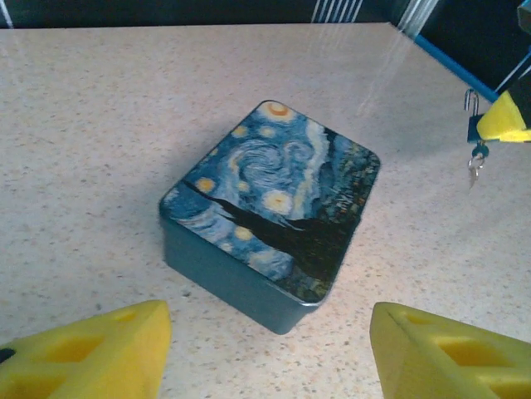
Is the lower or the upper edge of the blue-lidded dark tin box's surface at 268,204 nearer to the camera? The lower edge
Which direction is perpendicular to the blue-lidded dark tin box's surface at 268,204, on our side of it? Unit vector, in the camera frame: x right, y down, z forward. x=0.23, y=-0.60, z=-0.77
